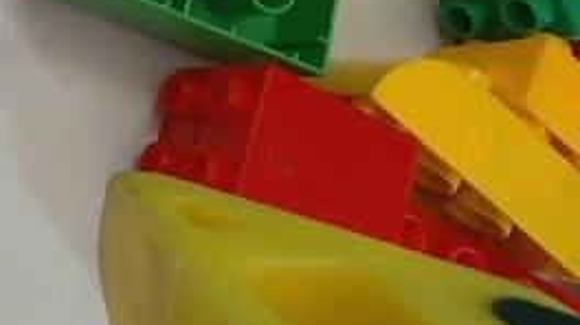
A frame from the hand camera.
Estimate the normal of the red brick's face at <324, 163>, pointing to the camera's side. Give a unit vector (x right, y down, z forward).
x=0.63, y=0.03, z=-0.77
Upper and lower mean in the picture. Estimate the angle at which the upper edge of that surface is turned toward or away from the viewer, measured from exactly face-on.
toward by 2 degrees
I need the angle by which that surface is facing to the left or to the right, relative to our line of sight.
right by 41 degrees
